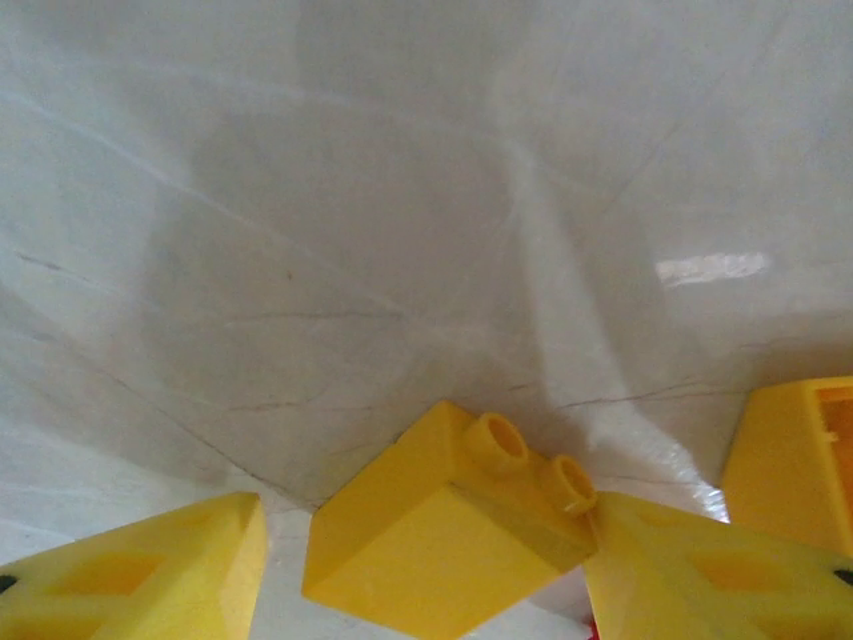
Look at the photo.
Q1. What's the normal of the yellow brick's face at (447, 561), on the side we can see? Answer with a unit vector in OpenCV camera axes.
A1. x=0.03, y=0.54, z=-0.84

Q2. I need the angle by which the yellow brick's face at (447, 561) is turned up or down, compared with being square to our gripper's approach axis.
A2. 7 degrees down.

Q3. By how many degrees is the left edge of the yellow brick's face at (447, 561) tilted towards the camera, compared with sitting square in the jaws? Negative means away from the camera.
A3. 1

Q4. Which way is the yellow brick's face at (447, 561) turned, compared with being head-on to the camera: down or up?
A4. Down.

